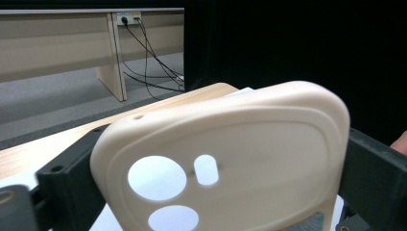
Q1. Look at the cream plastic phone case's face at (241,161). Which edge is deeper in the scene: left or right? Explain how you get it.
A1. Normal (right, down, forward): (0.09, 0.38, -0.92)
Result: Right

